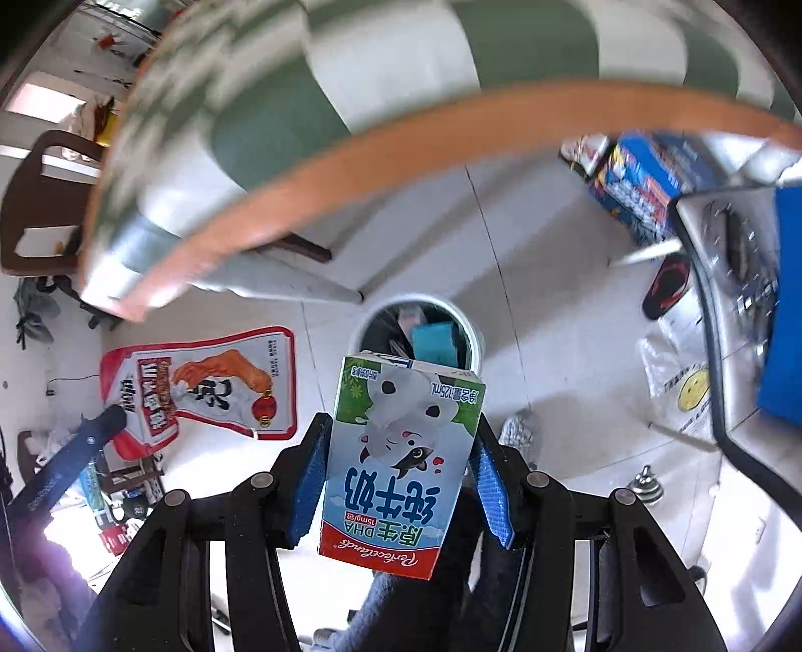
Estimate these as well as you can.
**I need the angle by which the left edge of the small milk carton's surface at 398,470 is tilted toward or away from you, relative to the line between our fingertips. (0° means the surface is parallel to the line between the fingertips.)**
away from me by 6°

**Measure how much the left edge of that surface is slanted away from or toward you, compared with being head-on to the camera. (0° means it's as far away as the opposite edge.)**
away from me by 6°

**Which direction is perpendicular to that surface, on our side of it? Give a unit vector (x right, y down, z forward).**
[-0.09, -0.13, -0.99]

